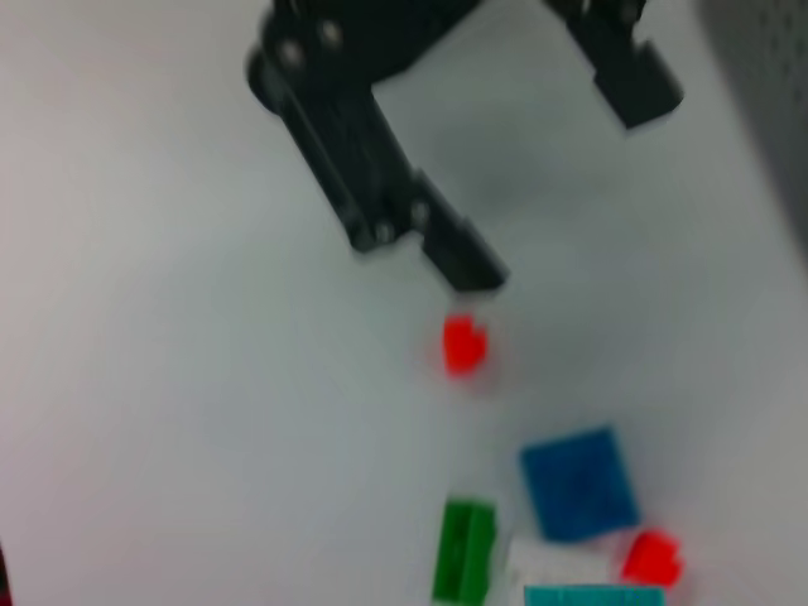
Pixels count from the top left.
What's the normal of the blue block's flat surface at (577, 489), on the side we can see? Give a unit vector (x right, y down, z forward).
(-0.02, -0.30, -0.95)

